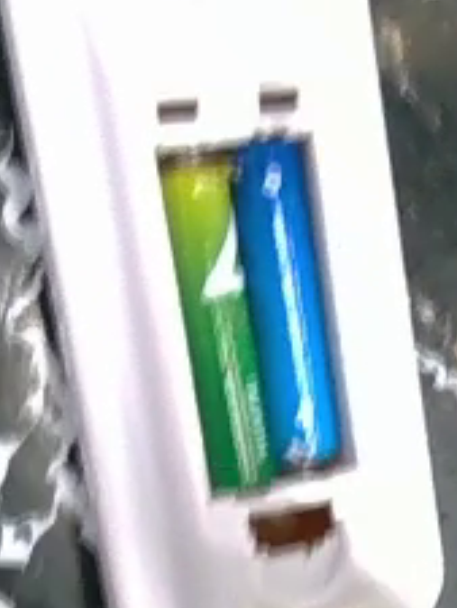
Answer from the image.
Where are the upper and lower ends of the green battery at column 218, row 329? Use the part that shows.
column 190, row 158 and column 245, row 491

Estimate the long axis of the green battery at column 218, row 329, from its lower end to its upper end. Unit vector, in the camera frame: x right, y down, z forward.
x=-0.16, y=-0.98, z=0.08

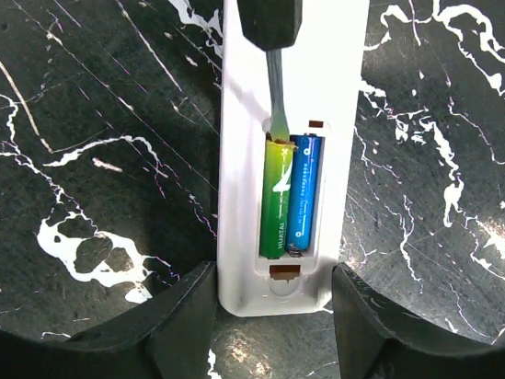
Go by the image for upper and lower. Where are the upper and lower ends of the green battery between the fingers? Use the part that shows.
column 280, row 140 and column 270, row 258

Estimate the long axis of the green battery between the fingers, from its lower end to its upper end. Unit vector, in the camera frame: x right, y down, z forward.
x=0.07, y=-0.98, z=-0.18

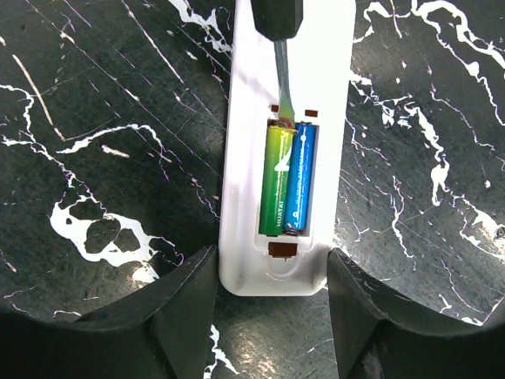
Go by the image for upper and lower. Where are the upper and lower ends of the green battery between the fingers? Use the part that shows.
column 279, row 126 and column 271, row 235

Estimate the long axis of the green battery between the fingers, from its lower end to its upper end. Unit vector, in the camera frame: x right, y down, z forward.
x=0.07, y=-1.00, z=-0.05

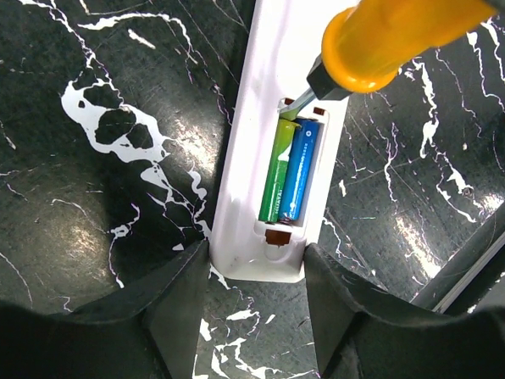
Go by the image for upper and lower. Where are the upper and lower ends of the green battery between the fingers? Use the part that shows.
column 287, row 120 and column 266, row 222

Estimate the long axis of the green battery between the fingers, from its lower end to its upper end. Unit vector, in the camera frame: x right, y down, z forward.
x=0.19, y=-0.97, z=-0.13

